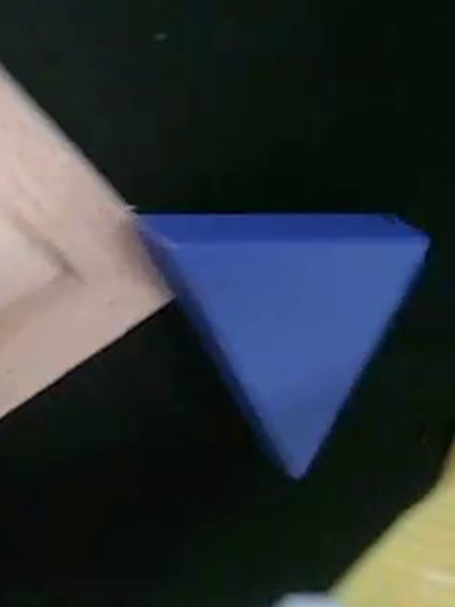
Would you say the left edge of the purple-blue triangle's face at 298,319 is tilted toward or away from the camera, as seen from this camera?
toward
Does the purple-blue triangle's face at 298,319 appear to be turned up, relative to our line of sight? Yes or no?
no
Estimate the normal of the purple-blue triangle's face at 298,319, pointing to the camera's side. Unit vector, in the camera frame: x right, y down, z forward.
x=0.39, y=0.55, z=-0.74
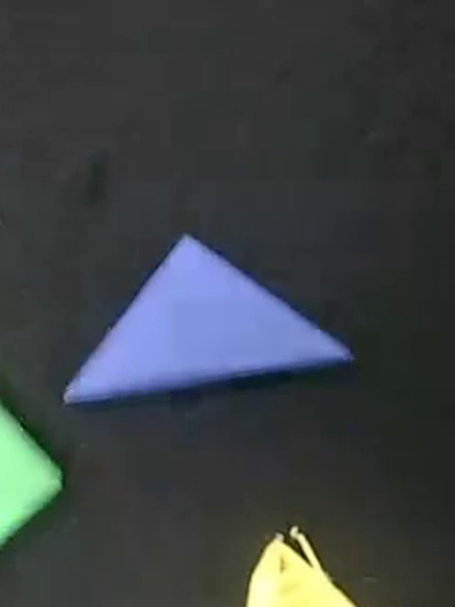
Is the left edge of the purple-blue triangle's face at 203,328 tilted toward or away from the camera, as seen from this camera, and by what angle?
toward by 8 degrees
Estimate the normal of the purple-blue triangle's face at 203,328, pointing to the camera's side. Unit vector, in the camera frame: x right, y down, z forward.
x=0.15, y=-0.23, z=-0.96
